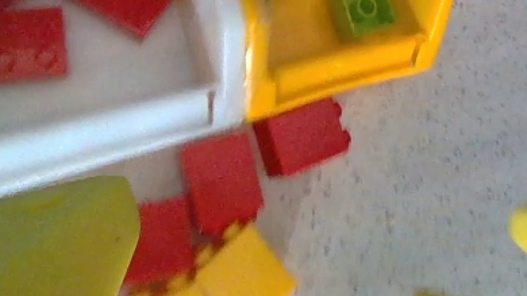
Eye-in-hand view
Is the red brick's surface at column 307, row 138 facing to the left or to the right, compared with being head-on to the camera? To the right
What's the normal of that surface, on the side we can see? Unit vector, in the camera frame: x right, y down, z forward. [0.28, -0.03, -0.96]
